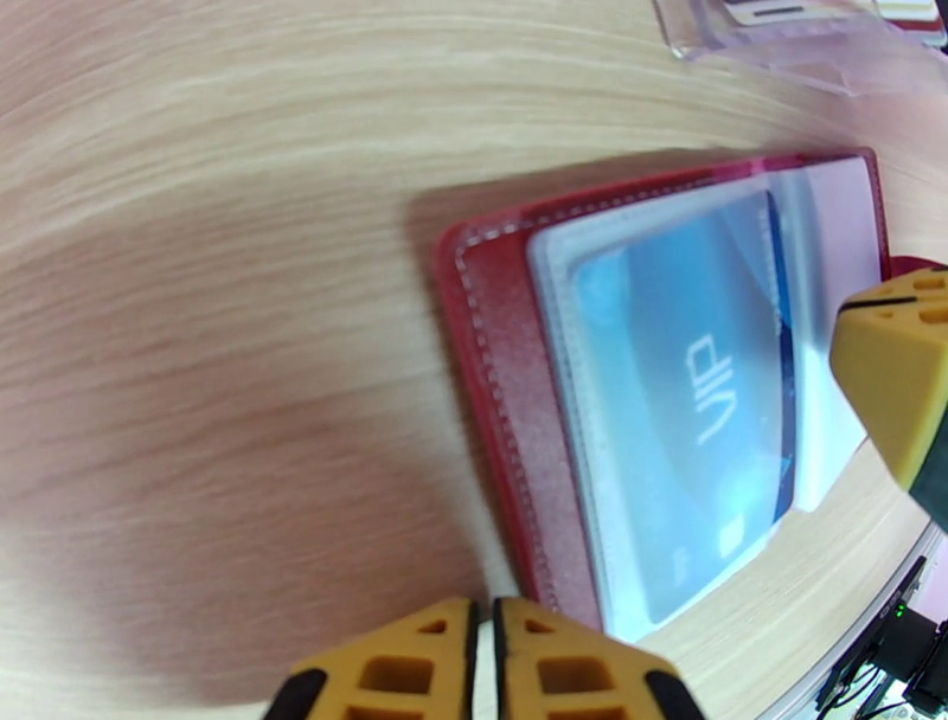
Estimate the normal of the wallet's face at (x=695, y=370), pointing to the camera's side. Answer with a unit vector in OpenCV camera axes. x=0.36, y=0.18, z=-0.91
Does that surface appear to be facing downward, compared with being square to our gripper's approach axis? No.
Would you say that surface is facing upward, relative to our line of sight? No.
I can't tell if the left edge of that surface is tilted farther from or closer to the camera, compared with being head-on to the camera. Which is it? Closer to the camera.
